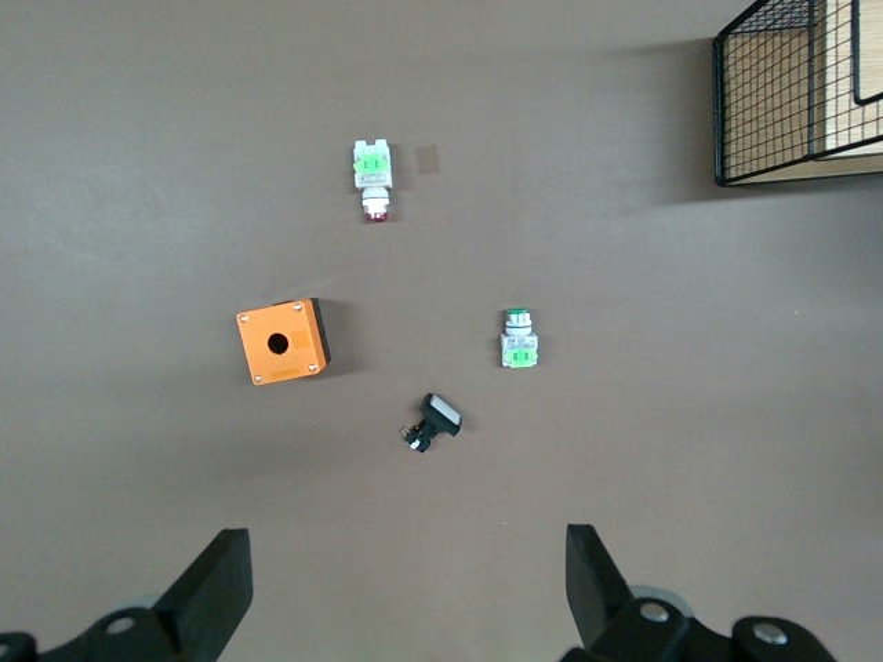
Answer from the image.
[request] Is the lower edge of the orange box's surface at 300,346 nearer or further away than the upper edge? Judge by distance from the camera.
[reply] further away
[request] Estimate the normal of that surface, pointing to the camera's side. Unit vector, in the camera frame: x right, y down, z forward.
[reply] (0.01, 0.11, -0.99)
